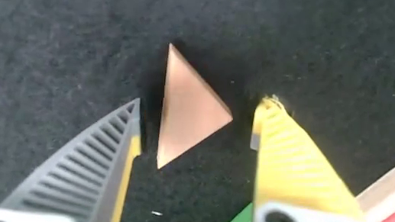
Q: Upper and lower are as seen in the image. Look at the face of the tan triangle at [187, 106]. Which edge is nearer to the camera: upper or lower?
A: Upper.
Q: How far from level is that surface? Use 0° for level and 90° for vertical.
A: 12 deg.
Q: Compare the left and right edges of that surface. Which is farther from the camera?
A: Right.
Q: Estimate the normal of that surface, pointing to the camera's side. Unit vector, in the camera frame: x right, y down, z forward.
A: [0.21, 0.35, -0.91]
